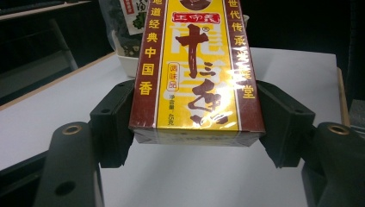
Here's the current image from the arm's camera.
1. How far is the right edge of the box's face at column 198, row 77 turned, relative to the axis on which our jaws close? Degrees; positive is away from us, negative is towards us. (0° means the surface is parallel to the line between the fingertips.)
2
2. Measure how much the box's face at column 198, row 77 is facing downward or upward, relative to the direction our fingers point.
up by 44 degrees
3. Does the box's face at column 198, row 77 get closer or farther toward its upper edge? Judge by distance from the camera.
farther
